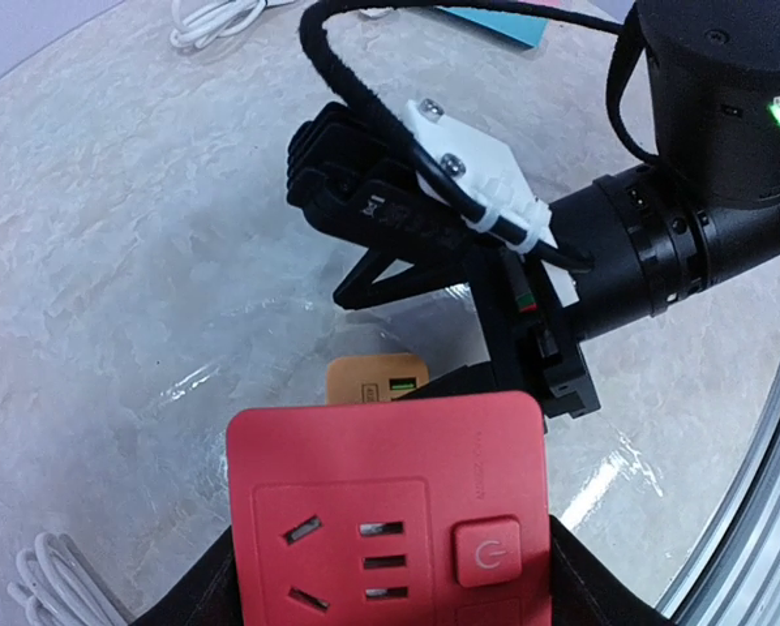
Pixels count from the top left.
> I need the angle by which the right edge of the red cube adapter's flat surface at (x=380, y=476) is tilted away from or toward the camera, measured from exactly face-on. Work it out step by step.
Normal (right, down, forward): [0.06, -0.20, -0.98]
Result: 2° away
